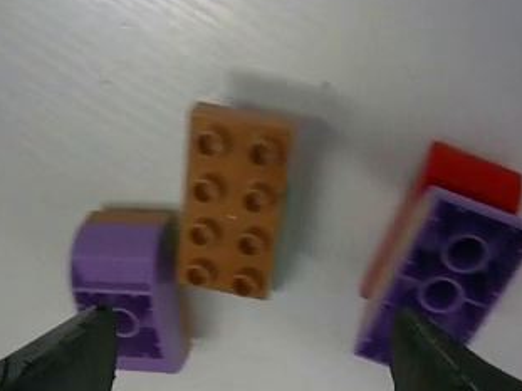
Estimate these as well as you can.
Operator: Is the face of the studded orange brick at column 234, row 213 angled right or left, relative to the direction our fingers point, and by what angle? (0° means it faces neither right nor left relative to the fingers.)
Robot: 7° left.
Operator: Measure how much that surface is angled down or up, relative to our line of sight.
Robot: 29° down.
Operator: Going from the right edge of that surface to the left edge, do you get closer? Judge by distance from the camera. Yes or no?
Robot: No.
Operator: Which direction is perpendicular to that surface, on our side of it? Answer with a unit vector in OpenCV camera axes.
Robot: [-0.14, 0.45, -0.88]
